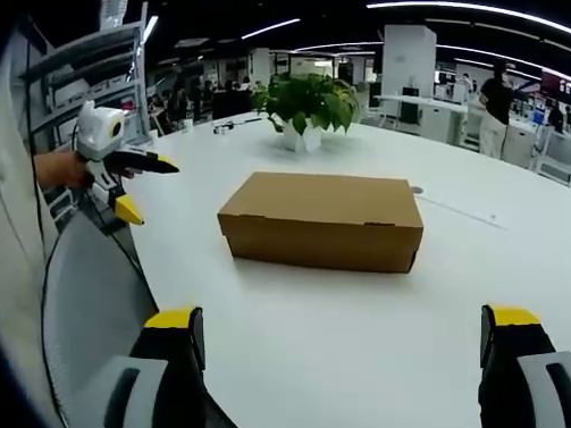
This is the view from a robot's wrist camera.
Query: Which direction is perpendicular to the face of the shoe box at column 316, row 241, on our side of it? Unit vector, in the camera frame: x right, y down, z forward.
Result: (-0.28, 0.57, -0.78)
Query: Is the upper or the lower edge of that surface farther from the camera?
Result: The lower edge
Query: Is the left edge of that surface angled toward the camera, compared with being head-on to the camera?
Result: No
